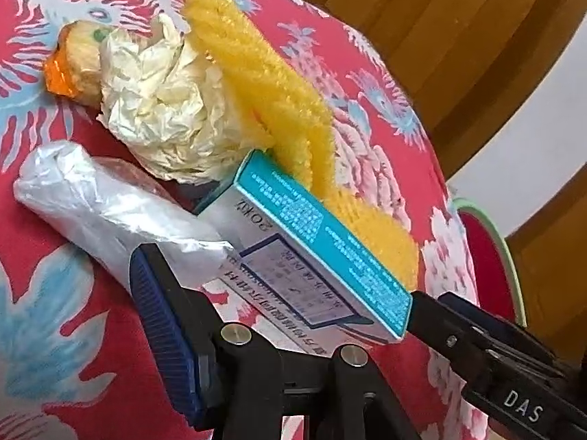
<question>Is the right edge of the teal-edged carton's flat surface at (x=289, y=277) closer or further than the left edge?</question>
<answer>Closer</answer>
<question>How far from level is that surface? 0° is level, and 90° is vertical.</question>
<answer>81 deg</answer>
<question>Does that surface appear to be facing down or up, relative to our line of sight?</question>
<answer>Down</answer>
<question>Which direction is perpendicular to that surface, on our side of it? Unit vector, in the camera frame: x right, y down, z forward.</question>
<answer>(-0.34, 0.71, -0.61)</answer>
